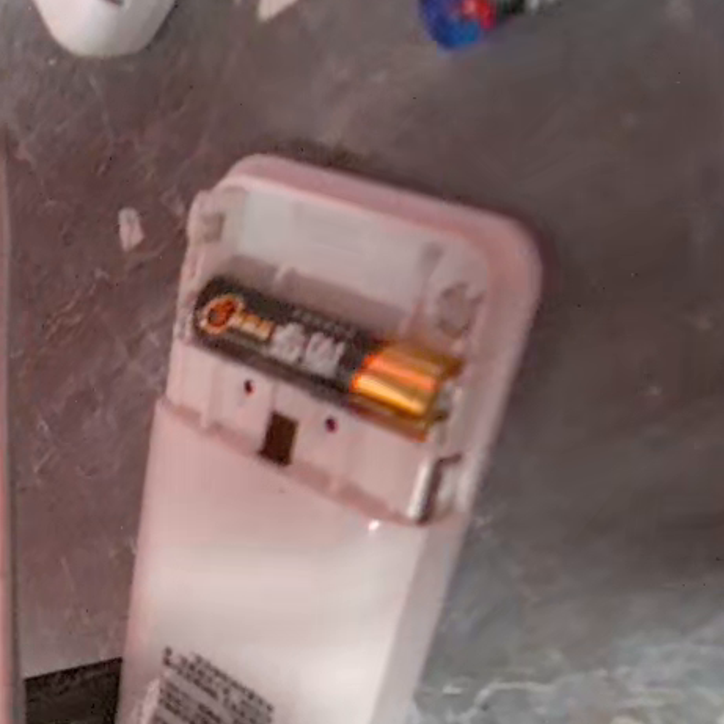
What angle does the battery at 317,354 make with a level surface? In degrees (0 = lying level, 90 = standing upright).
3°
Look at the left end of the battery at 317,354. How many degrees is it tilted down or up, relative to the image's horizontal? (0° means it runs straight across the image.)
22° up
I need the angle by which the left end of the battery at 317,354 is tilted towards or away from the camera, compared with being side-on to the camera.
35° away
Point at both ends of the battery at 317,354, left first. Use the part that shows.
192,302 and 448,407
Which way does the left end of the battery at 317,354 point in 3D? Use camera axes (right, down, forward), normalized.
x=-0.78, y=-0.33, z=0.53
